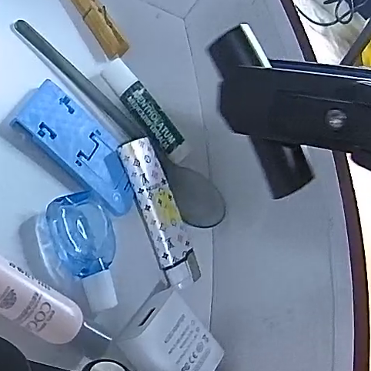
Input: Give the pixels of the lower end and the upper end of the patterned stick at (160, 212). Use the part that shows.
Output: (185, 285) and (130, 140)
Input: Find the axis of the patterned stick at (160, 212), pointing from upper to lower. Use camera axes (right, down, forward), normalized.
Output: x=0.42, y=0.91, z=-0.03
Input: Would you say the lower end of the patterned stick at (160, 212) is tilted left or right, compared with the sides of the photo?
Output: Right
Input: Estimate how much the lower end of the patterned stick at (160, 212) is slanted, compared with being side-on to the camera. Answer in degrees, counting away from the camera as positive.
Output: 0
